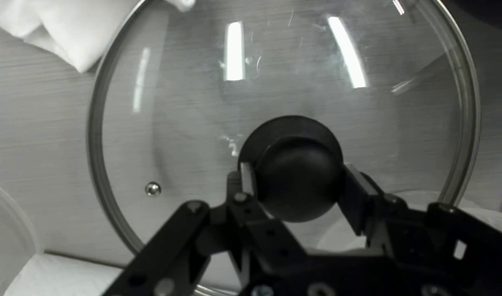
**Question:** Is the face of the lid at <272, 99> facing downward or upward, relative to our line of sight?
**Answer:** Down

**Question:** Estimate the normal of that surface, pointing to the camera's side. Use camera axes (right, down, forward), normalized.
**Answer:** (0.04, 0.46, -0.89)

